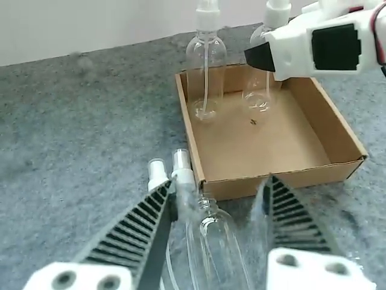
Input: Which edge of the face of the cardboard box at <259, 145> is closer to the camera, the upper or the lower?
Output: The lower edge
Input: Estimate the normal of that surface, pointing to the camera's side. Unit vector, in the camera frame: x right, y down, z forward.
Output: [-0.01, -0.62, -0.79]
